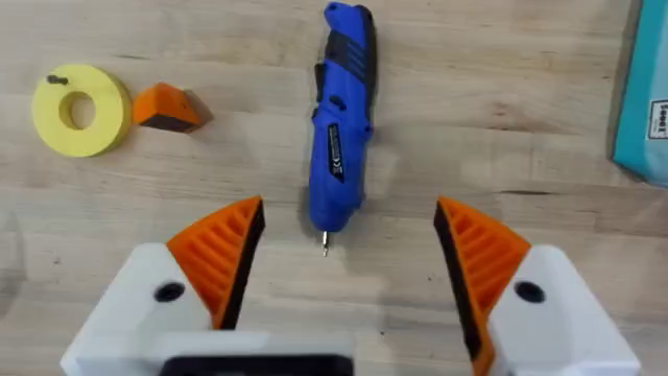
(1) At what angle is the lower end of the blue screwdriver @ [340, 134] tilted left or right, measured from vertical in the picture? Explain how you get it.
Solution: Ends: lower [328, 255]; upper [353, 3]
Result: 6 degrees left
